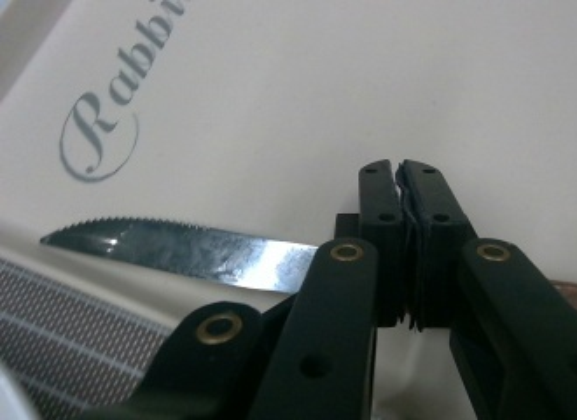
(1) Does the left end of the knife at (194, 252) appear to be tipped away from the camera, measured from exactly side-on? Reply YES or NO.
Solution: YES
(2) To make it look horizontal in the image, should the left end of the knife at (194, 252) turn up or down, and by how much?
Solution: turn it 10 degrees down
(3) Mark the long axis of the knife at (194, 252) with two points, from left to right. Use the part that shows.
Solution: (46, 224) and (311, 273)
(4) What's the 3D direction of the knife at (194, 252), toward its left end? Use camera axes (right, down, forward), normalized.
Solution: (-0.92, -0.15, 0.36)
